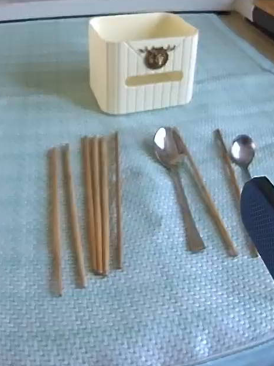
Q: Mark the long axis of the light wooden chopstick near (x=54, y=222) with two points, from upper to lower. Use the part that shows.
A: (x=52, y=148) and (x=58, y=295)
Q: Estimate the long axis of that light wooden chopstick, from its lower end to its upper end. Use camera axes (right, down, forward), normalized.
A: x=-0.20, y=-0.68, z=0.71
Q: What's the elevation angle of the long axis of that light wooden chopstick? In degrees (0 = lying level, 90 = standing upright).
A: 0 deg
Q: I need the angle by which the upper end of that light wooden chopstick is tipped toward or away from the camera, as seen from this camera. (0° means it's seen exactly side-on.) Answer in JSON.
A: {"direction": "away", "degrees": 43}
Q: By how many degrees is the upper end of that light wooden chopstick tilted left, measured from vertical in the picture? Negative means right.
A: 2
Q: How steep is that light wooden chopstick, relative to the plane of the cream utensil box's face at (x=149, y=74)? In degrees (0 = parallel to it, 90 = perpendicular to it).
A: 84 deg
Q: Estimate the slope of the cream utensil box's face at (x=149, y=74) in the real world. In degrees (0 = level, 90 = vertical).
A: 89 deg
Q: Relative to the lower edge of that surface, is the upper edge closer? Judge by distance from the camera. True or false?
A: true
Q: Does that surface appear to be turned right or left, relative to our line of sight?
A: right
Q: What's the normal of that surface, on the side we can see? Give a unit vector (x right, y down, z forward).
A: x=0.31, y=0.68, z=-0.67
